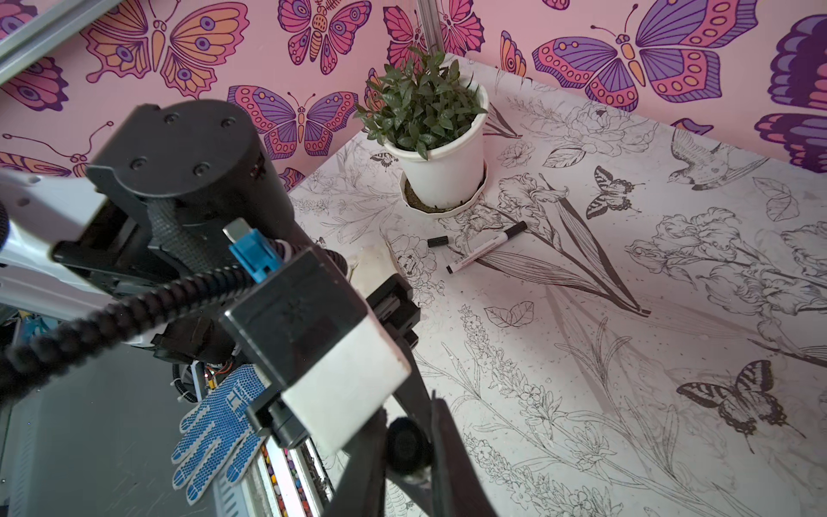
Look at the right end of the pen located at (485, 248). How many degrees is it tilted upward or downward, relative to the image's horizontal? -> 32° up.
